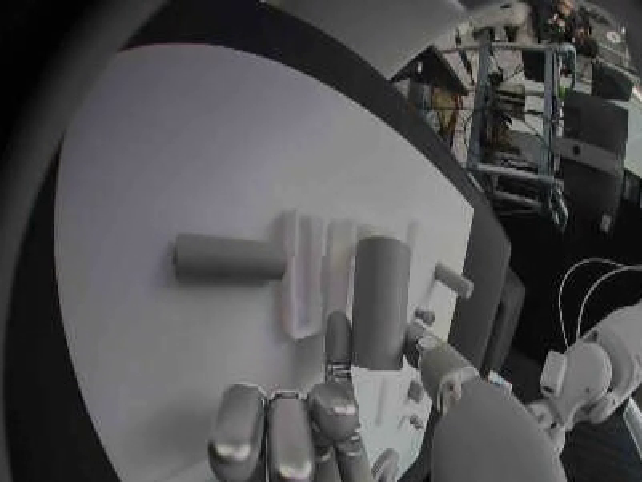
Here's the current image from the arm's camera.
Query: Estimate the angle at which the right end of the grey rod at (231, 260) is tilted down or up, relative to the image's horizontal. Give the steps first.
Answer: Ends: right (287, 266); left (172, 259)
Result: 3° down
